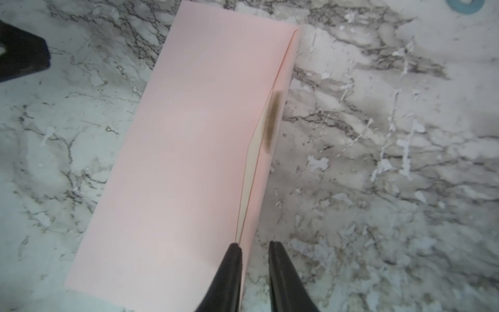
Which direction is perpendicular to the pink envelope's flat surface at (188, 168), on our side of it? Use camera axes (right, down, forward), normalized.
(-0.02, -0.22, -0.98)
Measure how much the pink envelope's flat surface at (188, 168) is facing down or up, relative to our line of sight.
9 degrees up
